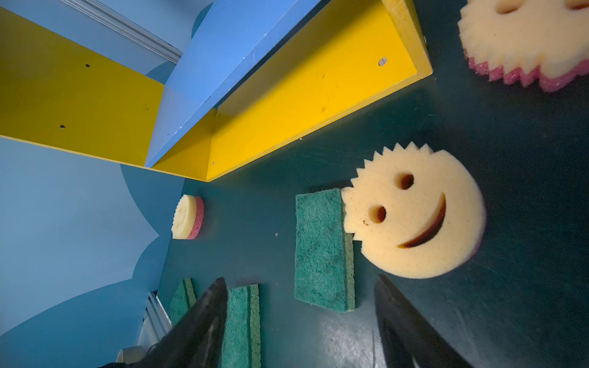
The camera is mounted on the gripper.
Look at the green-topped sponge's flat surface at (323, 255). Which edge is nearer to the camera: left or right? Right.
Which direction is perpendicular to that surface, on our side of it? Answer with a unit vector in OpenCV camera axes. [-0.71, -0.20, -0.68]
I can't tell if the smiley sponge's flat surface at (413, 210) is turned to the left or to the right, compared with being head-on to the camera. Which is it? Left.
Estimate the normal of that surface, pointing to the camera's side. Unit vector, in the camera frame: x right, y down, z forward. [-0.69, -0.20, -0.69]
